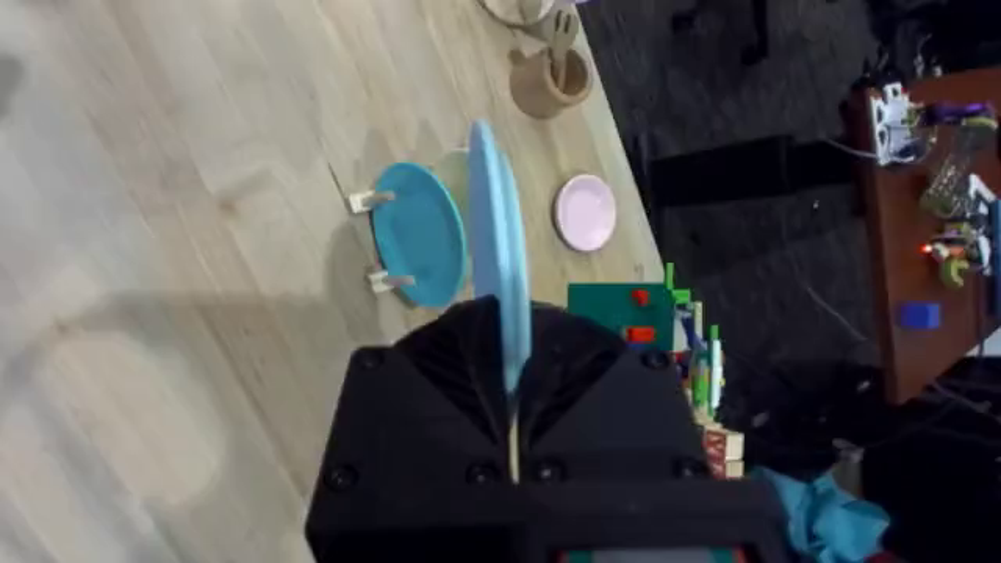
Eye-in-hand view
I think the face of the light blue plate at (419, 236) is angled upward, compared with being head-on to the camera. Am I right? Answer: nope
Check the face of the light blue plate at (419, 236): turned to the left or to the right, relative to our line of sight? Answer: to the left
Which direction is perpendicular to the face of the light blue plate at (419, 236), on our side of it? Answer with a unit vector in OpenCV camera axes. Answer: (-0.70, 0.28, -0.65)
